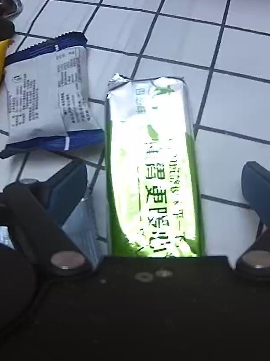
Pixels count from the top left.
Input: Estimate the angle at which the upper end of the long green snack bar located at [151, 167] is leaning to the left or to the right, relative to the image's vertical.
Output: left by 3 degrees
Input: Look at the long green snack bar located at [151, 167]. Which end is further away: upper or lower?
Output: upper
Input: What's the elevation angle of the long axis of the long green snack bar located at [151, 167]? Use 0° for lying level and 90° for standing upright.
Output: 1 degree
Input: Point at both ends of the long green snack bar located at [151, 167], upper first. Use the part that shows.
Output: [147, 73] and [156, 261]
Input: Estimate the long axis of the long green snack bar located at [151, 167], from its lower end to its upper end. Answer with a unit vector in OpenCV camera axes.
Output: (-0.03, -0.97, 0.24)
